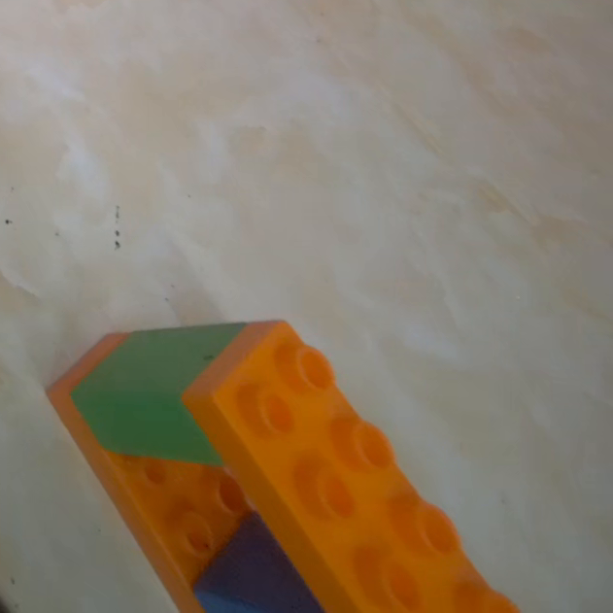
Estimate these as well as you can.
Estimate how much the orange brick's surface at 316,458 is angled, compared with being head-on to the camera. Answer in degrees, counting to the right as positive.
49
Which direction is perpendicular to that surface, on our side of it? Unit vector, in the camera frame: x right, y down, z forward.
[0.75, -0.21, -0.62]
